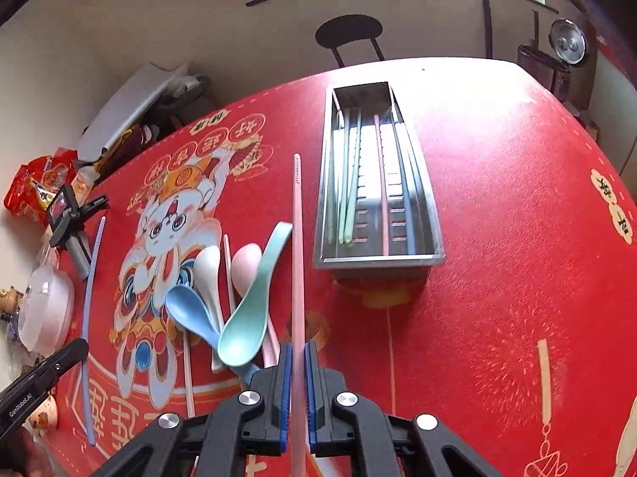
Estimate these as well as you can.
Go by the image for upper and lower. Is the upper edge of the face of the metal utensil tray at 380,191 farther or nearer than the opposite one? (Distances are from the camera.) Farther
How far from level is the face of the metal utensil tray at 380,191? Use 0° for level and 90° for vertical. 1°
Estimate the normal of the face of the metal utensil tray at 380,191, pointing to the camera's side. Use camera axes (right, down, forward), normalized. (-0.26, -0.51, -0.82)
